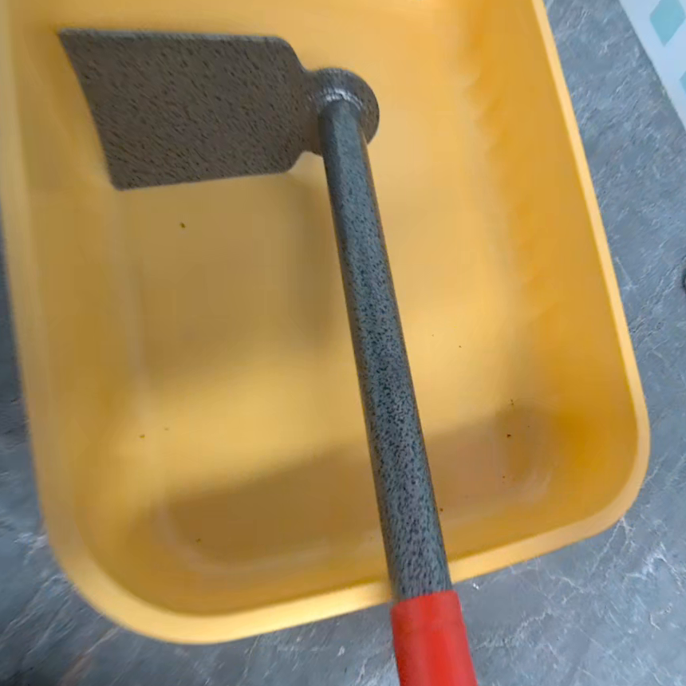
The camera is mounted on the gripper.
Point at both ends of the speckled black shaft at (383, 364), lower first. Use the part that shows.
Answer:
(426, 594) and (334, 98)
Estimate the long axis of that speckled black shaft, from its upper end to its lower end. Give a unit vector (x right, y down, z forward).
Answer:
x=0.13, y=0.86, z=-0.50
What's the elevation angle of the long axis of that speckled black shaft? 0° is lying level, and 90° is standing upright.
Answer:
10°.
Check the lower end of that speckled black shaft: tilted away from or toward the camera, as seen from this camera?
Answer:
Toward the camera.
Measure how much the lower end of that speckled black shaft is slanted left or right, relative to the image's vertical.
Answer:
10° right.
